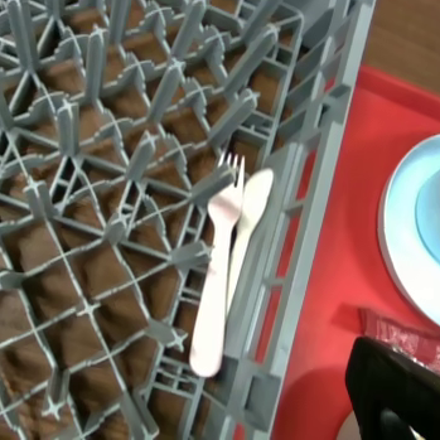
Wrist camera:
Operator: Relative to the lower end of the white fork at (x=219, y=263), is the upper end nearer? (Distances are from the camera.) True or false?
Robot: False.
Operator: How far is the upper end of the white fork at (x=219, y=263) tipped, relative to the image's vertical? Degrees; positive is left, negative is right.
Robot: -9
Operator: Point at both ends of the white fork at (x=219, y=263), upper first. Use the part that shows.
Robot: (x=235, y=154) and (x=202, y=376)
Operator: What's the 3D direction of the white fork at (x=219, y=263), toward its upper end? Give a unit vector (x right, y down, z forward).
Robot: (0.14, -0.95, 0.29)
